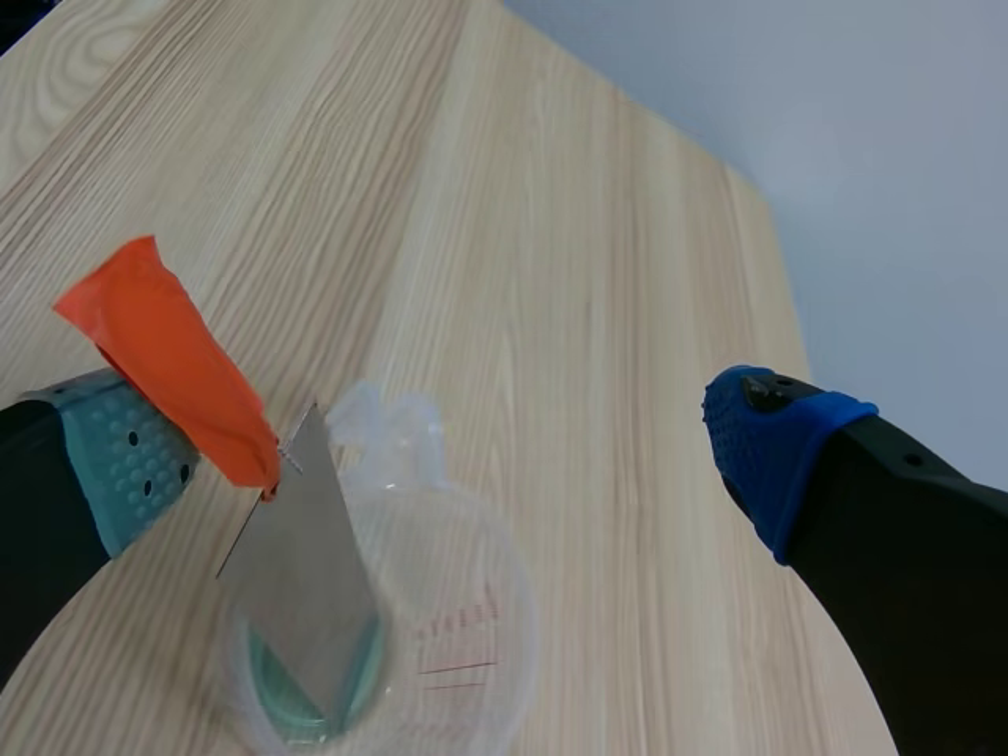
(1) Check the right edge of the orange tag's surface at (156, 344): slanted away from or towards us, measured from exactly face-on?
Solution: Away
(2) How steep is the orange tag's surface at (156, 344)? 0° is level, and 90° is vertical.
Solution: 39°
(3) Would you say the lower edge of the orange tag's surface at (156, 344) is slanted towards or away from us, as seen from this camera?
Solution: Away
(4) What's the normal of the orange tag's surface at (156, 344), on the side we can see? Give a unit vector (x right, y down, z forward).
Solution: [0.70, 0.19, -0.68]
